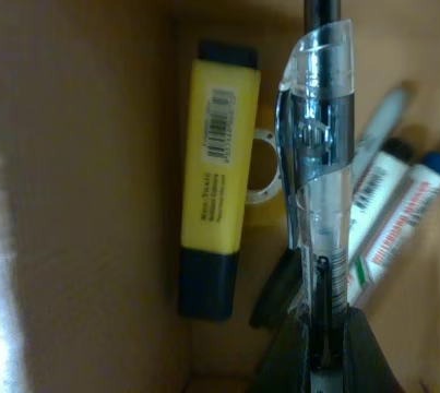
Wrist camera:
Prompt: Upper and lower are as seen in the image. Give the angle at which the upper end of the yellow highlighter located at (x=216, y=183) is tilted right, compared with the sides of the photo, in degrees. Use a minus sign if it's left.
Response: 6

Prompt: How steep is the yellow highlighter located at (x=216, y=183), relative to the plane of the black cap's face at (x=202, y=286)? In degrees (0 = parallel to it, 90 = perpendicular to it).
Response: 2 degrees.

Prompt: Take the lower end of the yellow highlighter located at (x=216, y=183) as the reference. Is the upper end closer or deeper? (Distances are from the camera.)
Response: Closer.

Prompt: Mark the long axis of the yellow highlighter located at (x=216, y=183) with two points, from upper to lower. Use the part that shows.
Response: (x=230, y=45) and (x=203, y=320)

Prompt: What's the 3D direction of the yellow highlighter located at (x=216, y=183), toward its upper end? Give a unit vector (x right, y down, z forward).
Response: x=0.09, y=-0.96, z=-0.26

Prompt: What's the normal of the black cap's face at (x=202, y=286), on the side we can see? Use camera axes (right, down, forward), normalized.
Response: x=-0.25, y=0.26, z=-0.93

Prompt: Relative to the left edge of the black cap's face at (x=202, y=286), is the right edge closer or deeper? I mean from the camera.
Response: Closer.

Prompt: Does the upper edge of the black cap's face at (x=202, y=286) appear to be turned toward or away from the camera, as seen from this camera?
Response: Toward the camera.

